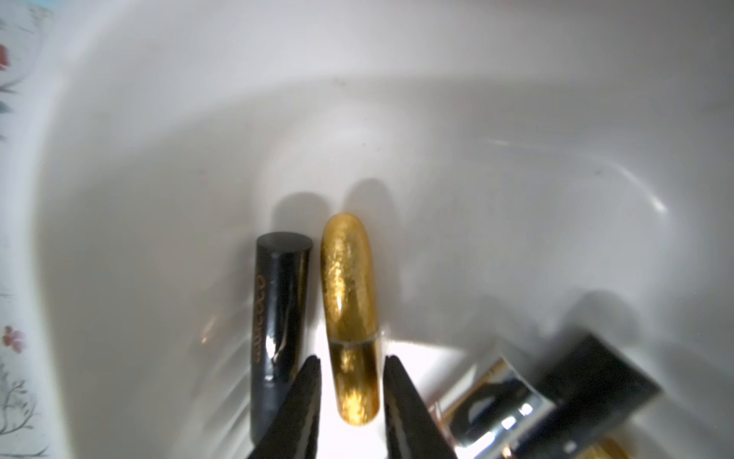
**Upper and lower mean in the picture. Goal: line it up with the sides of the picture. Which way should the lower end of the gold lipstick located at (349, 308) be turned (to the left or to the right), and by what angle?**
turn it 6° left

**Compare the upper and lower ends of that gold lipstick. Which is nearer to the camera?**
upper

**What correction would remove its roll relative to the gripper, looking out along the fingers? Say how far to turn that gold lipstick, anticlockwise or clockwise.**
turn it 6° clockwise

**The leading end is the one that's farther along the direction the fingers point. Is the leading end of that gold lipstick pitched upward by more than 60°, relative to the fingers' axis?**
yep

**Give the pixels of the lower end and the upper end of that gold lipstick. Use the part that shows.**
(361, 425) and (340, 213)

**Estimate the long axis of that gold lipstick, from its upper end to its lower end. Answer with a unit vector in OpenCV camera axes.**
(0.09, 0.98, 0.15)

